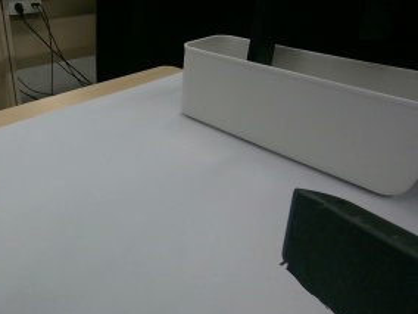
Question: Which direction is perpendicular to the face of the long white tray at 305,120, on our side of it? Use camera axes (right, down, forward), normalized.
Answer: [-0.55, 0.39, -0.74]

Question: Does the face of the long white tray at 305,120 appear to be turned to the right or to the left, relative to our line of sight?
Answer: Left

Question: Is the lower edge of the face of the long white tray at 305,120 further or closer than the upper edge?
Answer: Further

